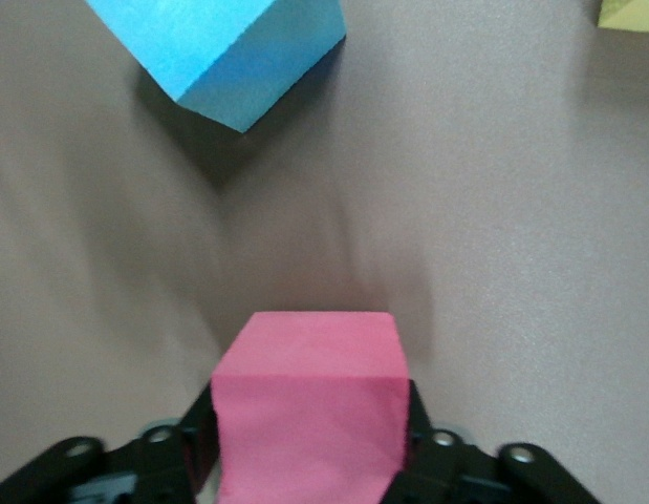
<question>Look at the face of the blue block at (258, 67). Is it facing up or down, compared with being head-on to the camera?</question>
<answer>down</answer>
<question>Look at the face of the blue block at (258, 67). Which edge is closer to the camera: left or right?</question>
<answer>left</answer>
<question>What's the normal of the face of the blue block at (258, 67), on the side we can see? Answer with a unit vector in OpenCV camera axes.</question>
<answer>(0.65, 0.76, 0.00)</answer>
